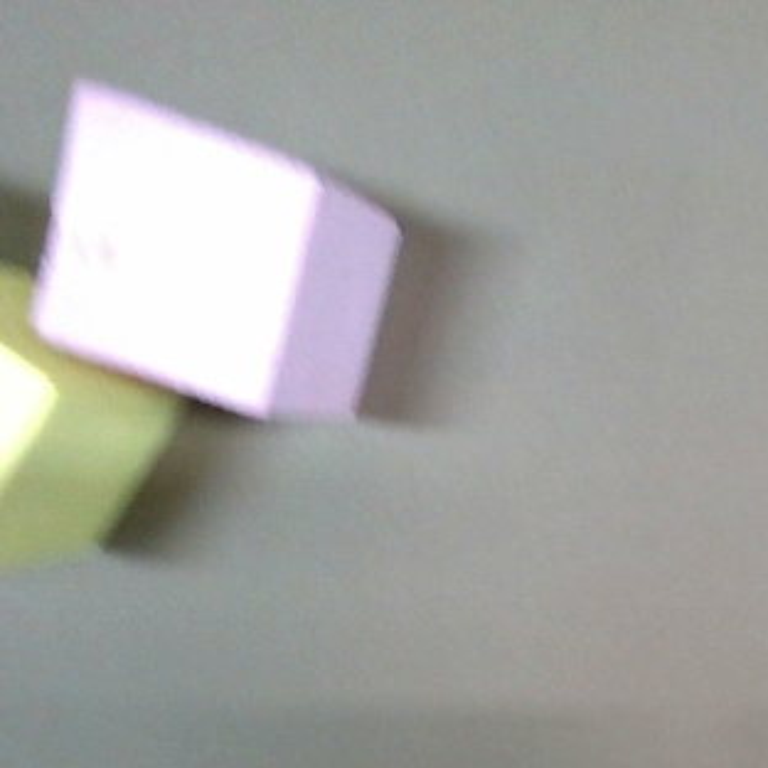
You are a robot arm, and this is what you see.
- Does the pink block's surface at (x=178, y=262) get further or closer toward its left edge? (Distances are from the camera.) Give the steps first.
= Normal (right, down, forward): x=-0.35, y=0.01, z=-0.94
Result: Further.
